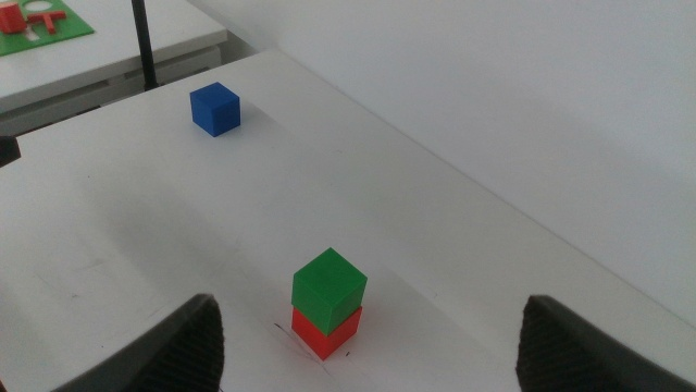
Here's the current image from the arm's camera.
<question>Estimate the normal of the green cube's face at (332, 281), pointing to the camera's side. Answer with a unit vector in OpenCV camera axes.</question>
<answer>(0.15, -0.64, -0.75)</answer>
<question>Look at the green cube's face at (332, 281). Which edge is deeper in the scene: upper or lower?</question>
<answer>upper</answer>
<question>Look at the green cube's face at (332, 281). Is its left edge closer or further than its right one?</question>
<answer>closer</answer>
